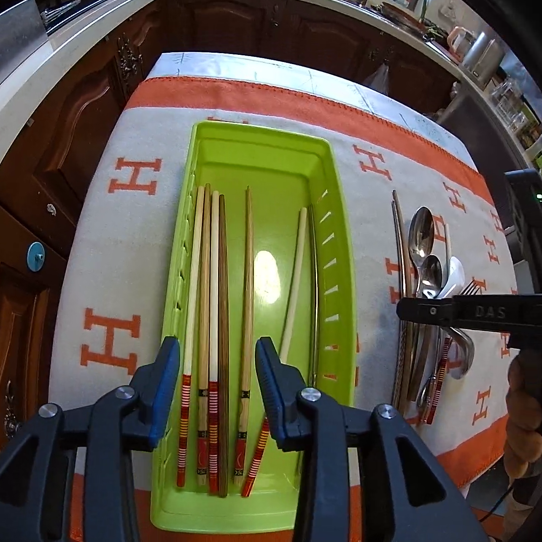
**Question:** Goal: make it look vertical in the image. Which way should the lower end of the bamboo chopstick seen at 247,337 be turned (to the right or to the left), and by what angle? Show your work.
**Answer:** Ends: lower 237,486; upper 248,187
Result: Turn it right by 2°.

